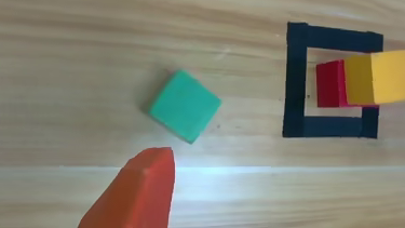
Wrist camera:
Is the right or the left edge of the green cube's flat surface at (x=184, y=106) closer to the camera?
left
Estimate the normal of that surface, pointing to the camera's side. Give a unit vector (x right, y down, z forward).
[0.20, -0.01, -0.98]
